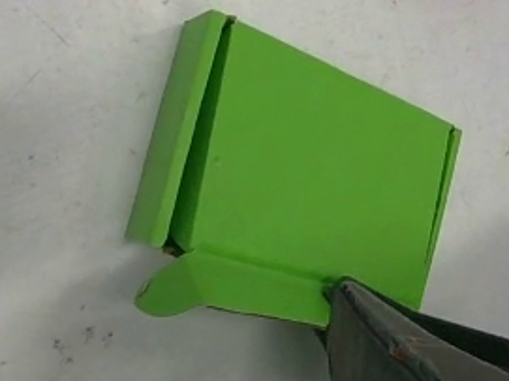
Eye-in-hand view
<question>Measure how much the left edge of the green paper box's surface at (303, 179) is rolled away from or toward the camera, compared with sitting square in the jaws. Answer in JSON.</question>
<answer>{"direction": "toward", "degrees": 29}</answer>
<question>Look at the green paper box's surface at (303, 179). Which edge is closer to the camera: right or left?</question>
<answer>the left edge</answer>
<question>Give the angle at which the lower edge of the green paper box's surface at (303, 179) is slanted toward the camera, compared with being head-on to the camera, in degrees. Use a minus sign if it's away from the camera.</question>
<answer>-2</answer>
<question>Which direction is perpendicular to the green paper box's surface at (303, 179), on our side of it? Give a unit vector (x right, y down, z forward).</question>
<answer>[0.56, 0.04, -0.83]</answer>
